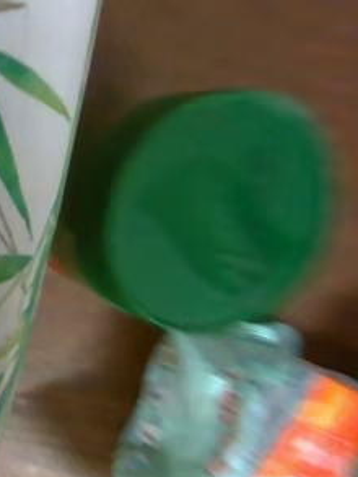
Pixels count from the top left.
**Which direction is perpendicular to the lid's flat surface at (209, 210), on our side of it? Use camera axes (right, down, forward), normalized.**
(0.56, 0.15, -0.82)

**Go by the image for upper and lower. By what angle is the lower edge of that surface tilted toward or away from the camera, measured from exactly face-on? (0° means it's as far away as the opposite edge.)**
Away by 8°

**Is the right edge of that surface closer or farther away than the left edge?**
Farther away

